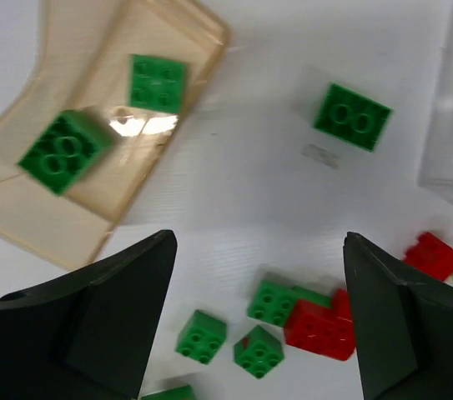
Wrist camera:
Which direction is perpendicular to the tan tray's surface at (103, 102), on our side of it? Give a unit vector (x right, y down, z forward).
x=-0.02, y=0.30, z=-0.96
